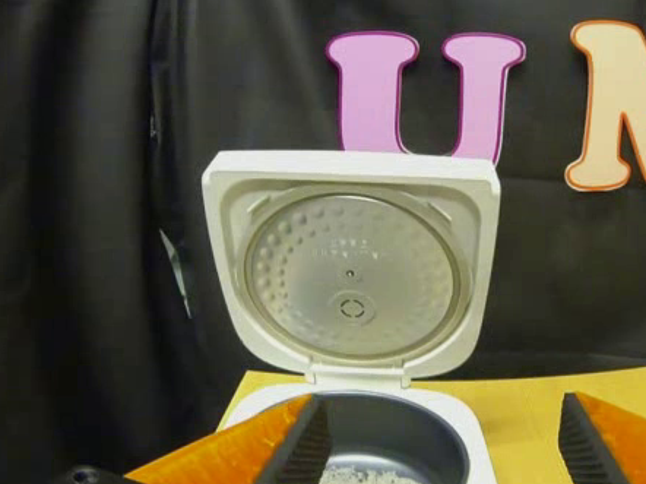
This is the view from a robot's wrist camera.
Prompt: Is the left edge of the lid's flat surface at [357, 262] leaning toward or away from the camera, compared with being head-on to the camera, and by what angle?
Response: Away by 6°

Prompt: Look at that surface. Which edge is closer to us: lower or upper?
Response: Upper

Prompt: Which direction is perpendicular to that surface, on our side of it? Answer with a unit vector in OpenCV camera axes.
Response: (-0.16, 0.50, -0.85)

